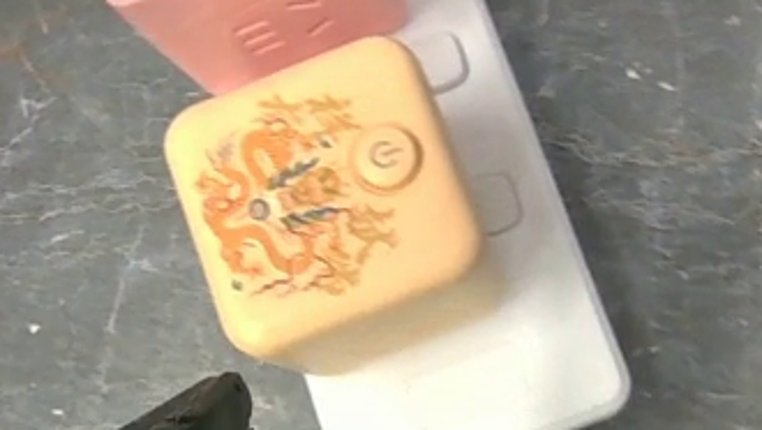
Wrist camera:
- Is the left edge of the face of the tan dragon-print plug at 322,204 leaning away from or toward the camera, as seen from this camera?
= away from the camera
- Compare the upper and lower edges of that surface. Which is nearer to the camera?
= the lower edge
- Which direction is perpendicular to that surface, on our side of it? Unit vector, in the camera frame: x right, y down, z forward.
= [-0.19, -0.23, -0.95]
